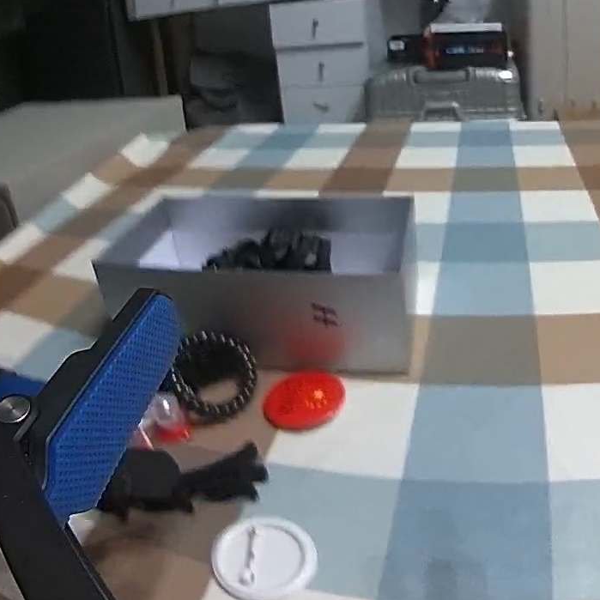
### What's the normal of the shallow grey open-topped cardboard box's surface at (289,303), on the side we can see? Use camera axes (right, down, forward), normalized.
(-0.24, 0.55, -0.80)

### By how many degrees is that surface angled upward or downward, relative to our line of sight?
35° downward

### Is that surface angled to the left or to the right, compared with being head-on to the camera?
To the left

